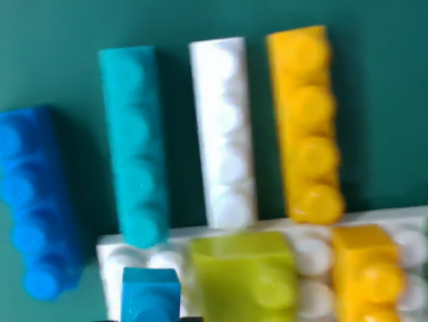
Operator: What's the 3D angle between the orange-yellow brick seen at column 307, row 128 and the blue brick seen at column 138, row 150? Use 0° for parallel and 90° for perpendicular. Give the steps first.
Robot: Ends: lower column 316, row 224; upper column 297, row 29
Axis, upper to lower (right, down, forward): (0.15, 0.96, 0.22)
Other ends: upper column 130, row 47; lower column 145, row 248
Other axis, lower to upper: (-0.05, -0.99, -0.14)
Result: 8°
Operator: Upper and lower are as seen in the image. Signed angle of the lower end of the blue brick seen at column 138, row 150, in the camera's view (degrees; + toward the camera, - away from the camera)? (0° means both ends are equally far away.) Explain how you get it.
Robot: Ends: lower column 145, row 248; upper column 130, row 47
Axis, upper to lower (right, down, forward): (0.05, 0.99, 0.14)
Result: -7
